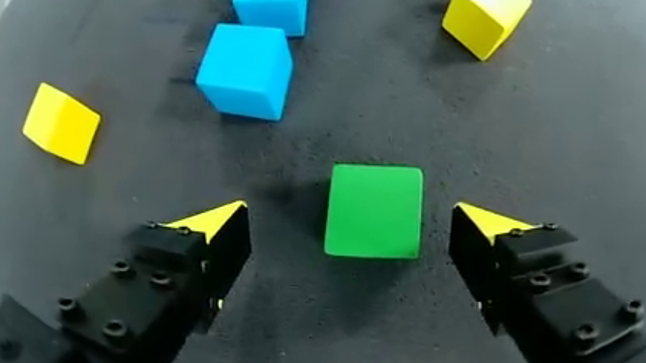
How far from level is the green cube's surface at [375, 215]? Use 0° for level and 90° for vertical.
2 deg.

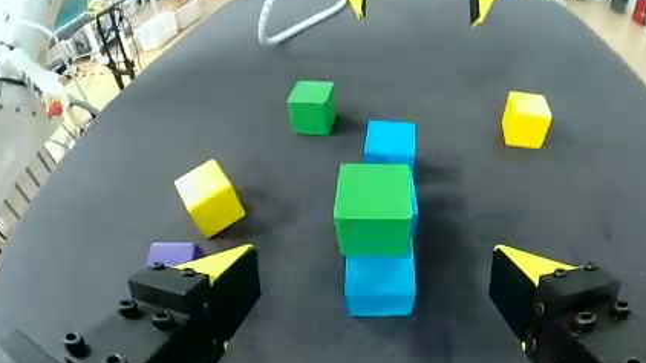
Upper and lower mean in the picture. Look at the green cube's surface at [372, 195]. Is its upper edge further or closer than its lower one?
Further.

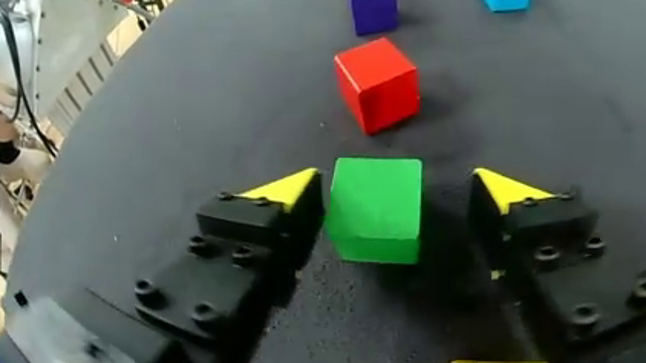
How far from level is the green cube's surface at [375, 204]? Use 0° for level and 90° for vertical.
5 deg.

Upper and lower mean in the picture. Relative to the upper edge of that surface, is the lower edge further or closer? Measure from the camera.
Closer.

